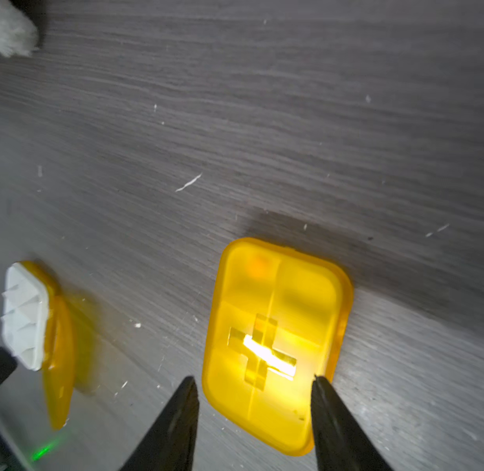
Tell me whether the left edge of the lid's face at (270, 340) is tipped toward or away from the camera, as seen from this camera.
away
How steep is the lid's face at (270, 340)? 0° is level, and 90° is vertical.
4 degrees
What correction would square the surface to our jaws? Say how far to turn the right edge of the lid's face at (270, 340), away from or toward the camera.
turn it 25 degrees away from the camera
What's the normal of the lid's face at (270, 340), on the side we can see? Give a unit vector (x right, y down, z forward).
(-0.50, 0.04, -0.86)
